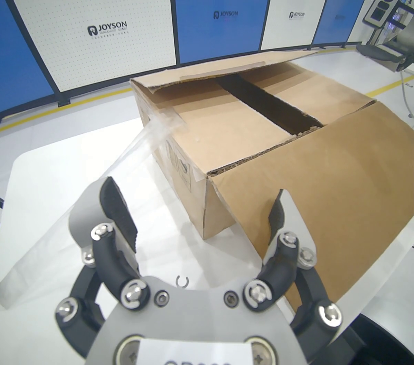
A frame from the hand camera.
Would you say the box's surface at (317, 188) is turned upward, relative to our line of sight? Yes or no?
Yes.
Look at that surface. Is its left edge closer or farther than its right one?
Closer.
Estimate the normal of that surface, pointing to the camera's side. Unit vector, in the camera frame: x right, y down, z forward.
x=0.16, y=-0.41, z=-0.90
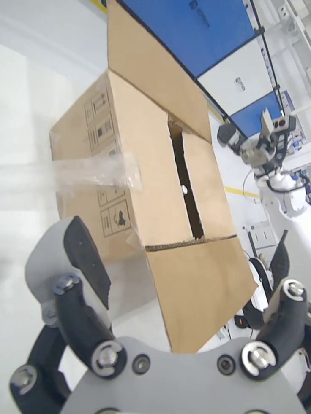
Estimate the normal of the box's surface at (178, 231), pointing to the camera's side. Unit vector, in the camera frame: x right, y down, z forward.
x=0.73, y=-0.32, z=-0.60
